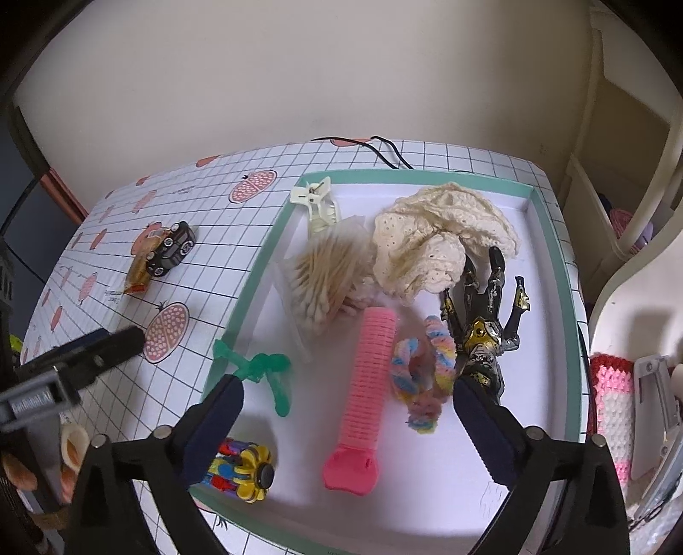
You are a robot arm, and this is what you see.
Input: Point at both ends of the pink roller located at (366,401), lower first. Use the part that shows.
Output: (347,493) and (382,307)
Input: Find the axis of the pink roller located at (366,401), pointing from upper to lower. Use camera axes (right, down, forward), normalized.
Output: x=-0.21, y=0.80, z=-0.56
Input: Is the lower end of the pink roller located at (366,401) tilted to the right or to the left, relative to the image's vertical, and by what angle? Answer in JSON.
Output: {"direction": "left", "degrees": 11}
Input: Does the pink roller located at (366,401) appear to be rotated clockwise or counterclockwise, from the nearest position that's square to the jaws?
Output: CW
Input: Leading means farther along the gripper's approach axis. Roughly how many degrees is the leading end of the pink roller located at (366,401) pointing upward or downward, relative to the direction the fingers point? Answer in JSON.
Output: {"direction": "up", "degrees": 45}
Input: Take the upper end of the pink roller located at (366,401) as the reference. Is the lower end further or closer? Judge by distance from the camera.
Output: closer
